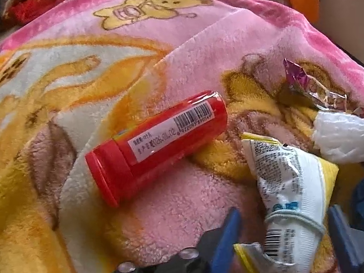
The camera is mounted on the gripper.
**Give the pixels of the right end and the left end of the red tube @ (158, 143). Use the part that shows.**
(225, 104) and (96, 187)

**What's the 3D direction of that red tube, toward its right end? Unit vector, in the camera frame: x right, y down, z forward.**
(0.76, -0.45, 0.46)

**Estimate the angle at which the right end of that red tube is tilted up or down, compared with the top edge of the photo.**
Up by 33°

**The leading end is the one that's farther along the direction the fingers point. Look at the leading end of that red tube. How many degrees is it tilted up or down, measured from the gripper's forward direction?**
Up by 22°

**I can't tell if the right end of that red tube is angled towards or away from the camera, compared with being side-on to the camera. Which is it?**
Away

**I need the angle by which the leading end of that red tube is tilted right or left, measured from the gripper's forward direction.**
Right by 31°

